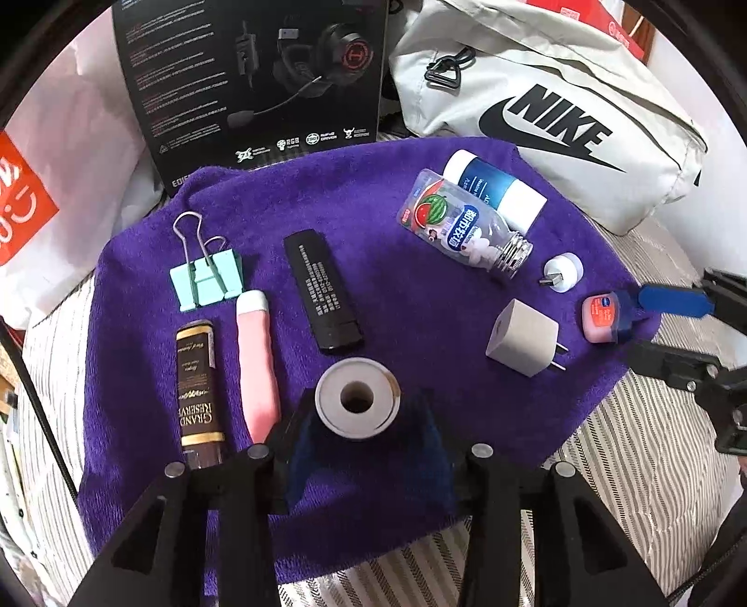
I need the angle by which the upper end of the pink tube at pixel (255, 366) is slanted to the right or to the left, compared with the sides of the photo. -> 6 degrees to the left
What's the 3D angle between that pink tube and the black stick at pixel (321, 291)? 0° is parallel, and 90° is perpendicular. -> 8 degrees
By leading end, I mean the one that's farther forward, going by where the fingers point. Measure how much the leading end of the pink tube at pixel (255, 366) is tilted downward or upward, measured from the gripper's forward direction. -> 48 degrees upward
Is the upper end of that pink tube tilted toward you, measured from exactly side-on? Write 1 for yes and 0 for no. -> 0
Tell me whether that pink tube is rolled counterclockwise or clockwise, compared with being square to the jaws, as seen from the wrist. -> counterclockwise
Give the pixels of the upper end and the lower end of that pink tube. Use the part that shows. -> (251, 290) and (266, 442)
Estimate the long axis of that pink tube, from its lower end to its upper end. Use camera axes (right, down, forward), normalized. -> x=-0.25, y=-0.84, z=0.49
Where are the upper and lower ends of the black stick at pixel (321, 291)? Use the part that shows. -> (300, 231) and (344, 352)
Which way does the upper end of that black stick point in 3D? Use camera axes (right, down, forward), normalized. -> x=-0.38, y=-0.80, z=0.46
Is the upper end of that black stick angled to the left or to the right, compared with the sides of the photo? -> to the left
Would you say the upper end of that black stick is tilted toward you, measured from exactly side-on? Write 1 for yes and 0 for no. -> 0
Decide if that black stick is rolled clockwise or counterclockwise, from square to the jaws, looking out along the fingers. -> counterclockwise
